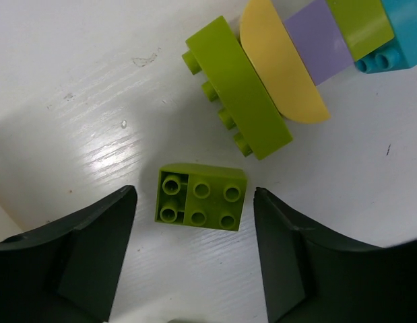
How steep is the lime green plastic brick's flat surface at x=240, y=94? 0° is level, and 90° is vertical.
0°
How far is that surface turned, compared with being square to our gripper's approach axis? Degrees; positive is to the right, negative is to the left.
0
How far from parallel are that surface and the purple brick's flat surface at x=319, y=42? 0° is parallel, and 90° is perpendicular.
1°
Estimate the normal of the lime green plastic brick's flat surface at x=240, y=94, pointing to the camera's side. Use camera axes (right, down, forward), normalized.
[0.02, 0.25, -0.97]
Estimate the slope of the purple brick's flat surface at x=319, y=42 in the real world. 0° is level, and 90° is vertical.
1°
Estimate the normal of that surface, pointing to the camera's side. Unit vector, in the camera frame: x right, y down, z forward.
[0.02, 0.24, -0.97]
